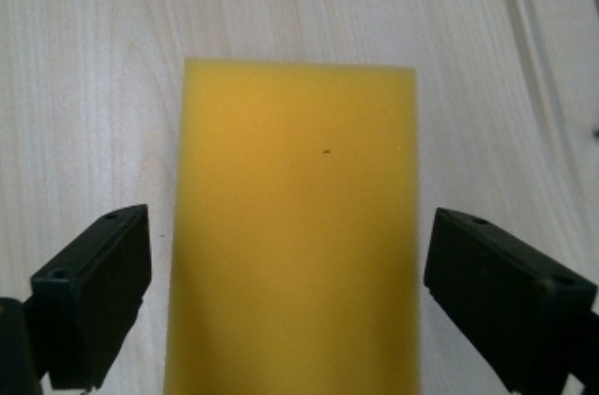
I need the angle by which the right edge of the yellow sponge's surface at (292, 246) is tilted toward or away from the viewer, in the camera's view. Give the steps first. Normal (right, down, forward): x=0.12, y=-0.11, z=-0.99
Result: Away from the viewer by 6 degrees
